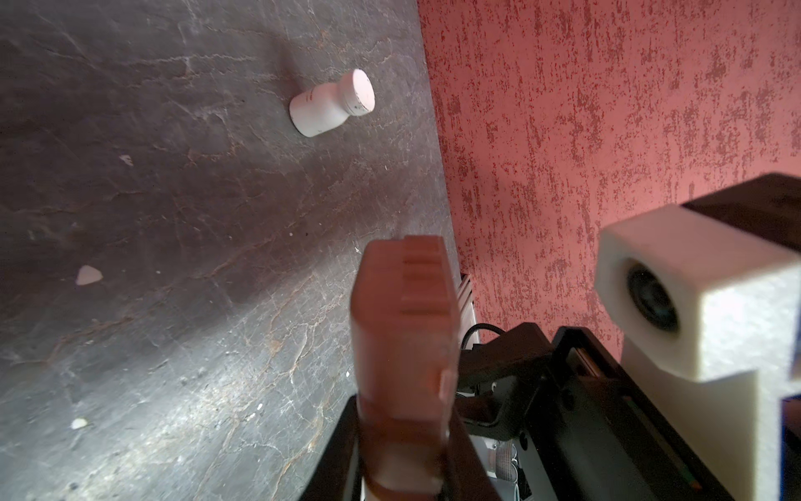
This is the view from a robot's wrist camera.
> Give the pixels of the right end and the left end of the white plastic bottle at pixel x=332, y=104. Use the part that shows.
x=371, y=85 and x=293, y=122
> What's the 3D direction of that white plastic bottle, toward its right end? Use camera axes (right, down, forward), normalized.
[0.89, -0.13, -0.44]
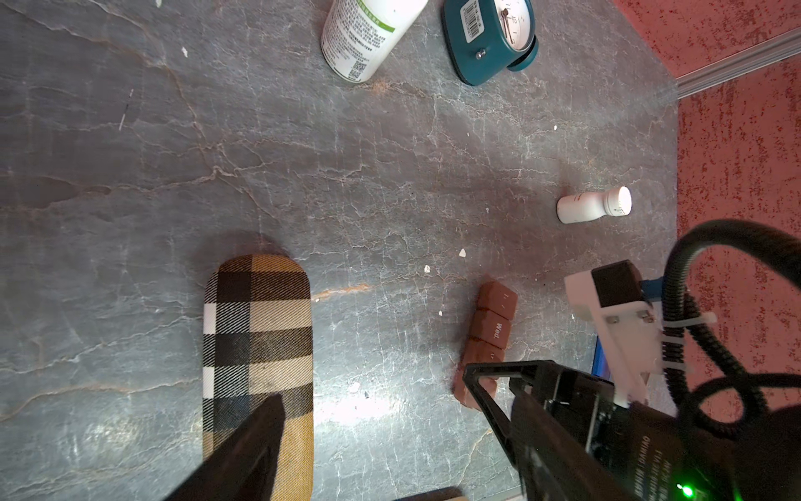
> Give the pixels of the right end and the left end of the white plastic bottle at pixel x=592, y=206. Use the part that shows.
x=631, y=198 and x=557, y=213
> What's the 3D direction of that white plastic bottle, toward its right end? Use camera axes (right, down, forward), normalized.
[0.52, -0.07, -0.85]
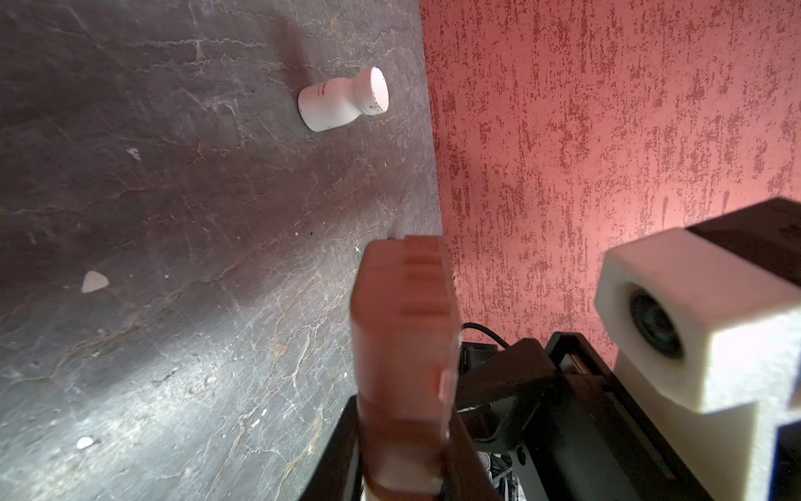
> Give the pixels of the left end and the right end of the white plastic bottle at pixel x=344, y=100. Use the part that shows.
x=300, y=114 and x=387, y=87
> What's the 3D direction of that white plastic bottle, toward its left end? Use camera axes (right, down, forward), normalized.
[-0.93, 0.06, 0.37]
